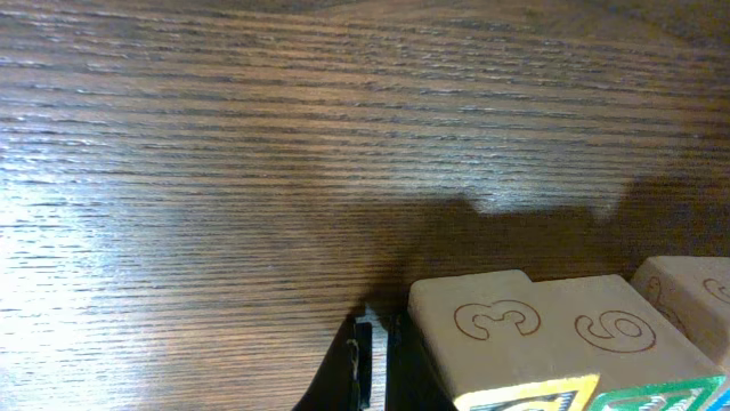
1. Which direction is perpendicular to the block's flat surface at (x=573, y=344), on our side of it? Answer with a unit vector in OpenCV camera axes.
[0.10, -0.83, -0.55]
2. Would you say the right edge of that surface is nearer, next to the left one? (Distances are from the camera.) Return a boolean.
False
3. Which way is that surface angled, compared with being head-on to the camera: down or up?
Up.
